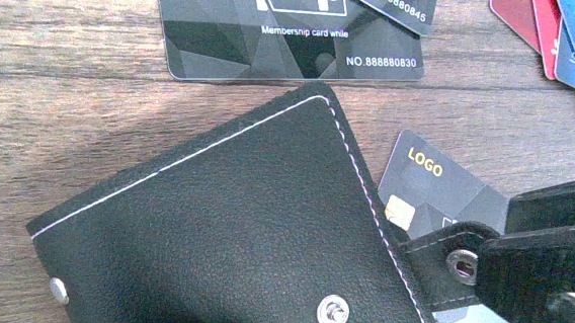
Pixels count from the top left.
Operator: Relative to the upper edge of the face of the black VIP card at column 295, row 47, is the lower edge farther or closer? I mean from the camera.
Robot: closer
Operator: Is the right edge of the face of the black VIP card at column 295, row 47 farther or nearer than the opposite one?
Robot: farther
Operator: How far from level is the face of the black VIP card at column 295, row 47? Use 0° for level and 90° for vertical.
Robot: 0 degrees
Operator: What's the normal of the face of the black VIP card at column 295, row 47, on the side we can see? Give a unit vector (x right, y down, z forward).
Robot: (0.40, -0.19, -0.90)
